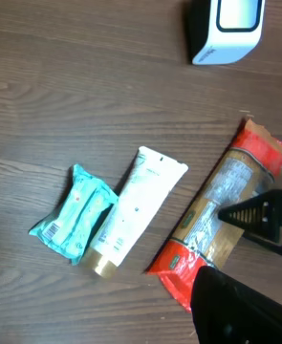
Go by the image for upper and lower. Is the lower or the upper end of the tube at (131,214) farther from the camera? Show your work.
Ends: upper (168,155); lower (94,271)
Axis, lower to upper (right, down, forward): (0.47, -0.77, 0.43)
Result: Upper.
